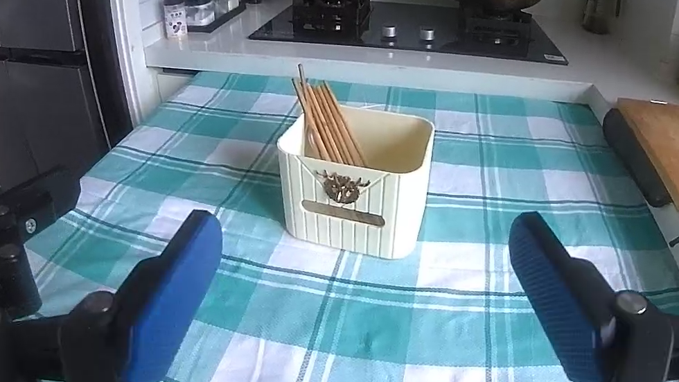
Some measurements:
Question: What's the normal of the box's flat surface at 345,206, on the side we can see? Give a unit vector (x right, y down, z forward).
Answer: [-0.32, 0.60, -0.73]

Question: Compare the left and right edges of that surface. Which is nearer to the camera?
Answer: right

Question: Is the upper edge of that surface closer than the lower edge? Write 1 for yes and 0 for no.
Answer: 1

